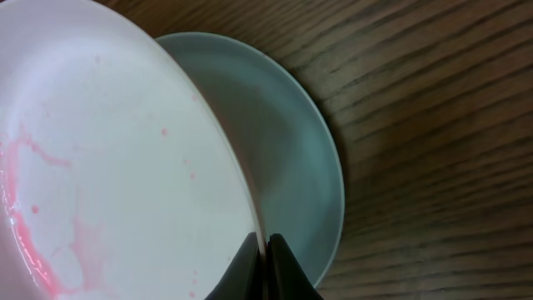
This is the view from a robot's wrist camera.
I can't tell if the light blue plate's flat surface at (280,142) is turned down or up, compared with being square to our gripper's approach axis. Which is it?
up
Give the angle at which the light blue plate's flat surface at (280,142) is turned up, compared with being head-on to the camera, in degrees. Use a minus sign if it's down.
-8
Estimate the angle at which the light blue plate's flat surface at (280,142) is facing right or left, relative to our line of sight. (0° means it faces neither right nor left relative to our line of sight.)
15 deg left
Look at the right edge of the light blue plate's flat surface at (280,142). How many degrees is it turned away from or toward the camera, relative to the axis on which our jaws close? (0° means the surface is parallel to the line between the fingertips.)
17 deg toward
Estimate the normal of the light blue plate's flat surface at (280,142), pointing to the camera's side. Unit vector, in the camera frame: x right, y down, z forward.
[-0.30, 0.16, -0.94]
